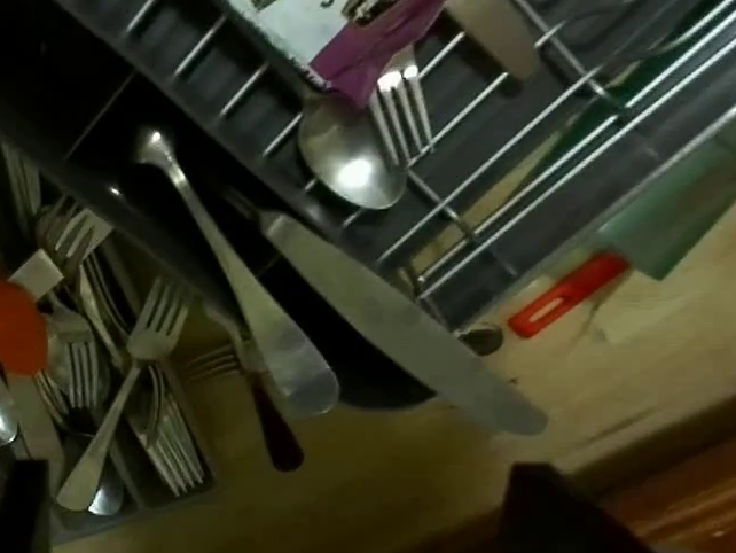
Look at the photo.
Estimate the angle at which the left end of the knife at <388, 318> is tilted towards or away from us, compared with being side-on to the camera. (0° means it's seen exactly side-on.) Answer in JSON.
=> {"direction": "away", "degrees": 13}
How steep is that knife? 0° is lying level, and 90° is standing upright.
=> 42°
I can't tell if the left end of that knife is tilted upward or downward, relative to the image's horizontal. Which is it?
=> Up
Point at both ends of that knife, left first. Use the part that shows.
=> <252, 208> and <535, 436>
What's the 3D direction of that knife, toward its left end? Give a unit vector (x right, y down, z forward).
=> x=-0.74, y=-0.61, z=0.27
